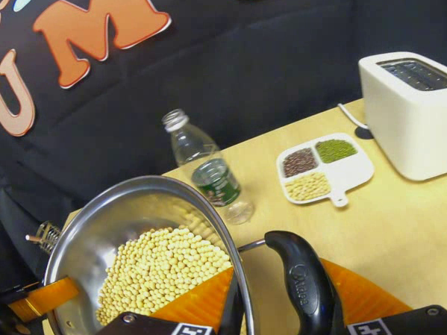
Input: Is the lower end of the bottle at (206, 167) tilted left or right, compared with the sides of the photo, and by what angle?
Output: Right by 35°.
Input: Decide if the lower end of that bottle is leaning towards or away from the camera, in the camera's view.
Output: Away.
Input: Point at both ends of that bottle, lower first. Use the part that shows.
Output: (246, 221) and (169, 112)
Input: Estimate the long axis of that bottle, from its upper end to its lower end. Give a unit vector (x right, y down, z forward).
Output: x=0.46, y=0.78, z=0.42
